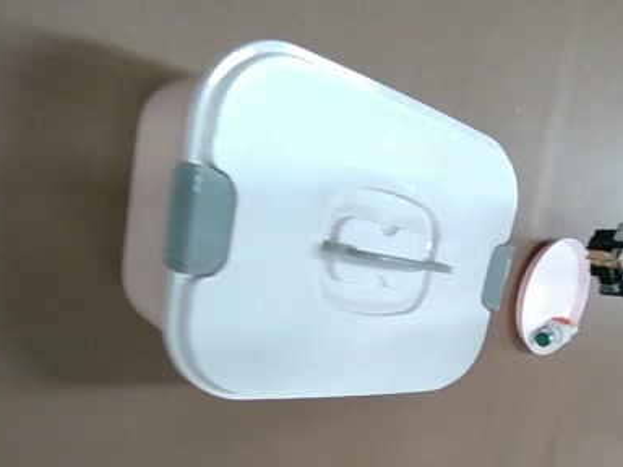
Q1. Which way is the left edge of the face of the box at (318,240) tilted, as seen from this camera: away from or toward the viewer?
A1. Toward.

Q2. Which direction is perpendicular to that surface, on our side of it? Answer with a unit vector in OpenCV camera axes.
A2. [0.60, 0.16, -0.78]

